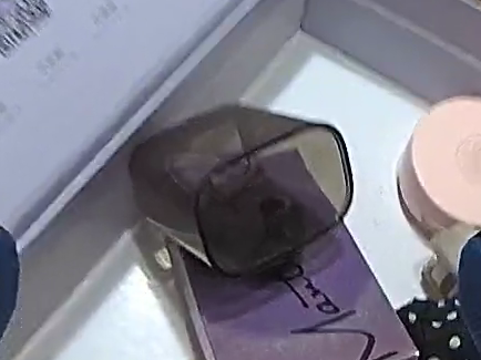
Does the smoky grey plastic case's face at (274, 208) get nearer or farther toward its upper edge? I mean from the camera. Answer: nearer
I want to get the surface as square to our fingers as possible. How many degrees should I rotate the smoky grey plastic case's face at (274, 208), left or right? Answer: turn it left by 29°
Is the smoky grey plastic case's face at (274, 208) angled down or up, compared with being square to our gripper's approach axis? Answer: up
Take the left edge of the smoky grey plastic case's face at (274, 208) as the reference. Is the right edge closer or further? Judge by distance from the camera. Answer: further
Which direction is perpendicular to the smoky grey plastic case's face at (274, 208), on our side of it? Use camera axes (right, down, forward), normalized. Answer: x=0.49, y=0.26, z=-0.83
